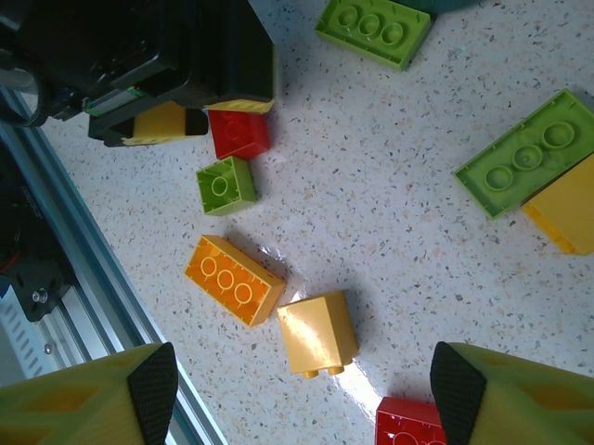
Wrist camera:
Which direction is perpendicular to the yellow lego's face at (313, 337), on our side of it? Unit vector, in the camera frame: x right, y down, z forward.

(-0.42, -0.06, -0.90)

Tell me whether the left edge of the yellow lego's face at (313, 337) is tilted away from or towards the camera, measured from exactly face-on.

Away from the camera

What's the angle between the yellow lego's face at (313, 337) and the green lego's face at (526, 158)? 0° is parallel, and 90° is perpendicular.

1 degree

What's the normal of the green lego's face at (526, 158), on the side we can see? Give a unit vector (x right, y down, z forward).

(-0.42, -0.06, -0.91)

